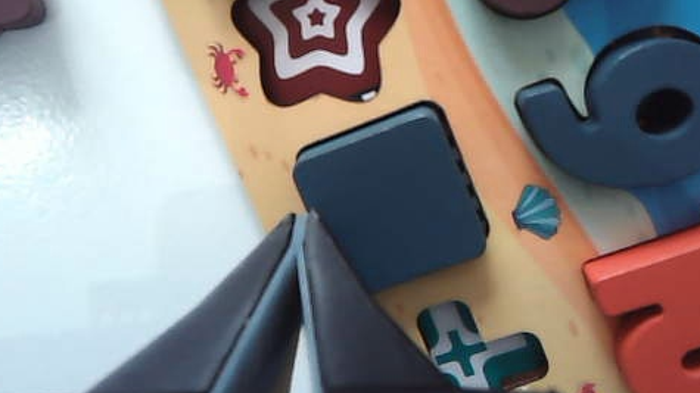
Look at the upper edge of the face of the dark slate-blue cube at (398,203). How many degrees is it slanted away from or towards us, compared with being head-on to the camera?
Towards by 18 degrees.
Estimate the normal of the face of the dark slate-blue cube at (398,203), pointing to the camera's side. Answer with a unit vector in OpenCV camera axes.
x=-0.06, y=0.31, z=-0.95
